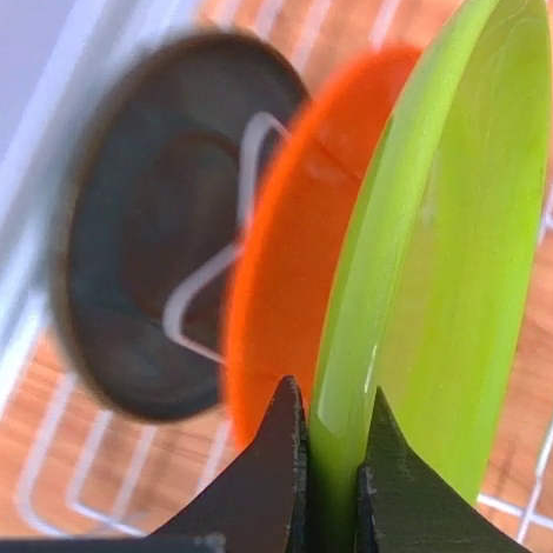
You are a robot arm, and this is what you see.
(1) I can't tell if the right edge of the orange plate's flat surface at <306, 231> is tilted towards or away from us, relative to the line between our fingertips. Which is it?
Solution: Away
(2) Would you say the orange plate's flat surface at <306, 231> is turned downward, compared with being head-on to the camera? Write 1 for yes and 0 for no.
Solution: 1
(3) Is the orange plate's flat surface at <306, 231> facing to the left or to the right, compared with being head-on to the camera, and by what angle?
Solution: 49 deg right
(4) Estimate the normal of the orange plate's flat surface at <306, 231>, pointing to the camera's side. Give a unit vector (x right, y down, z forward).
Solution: [0.71, 0.25, -0.66]
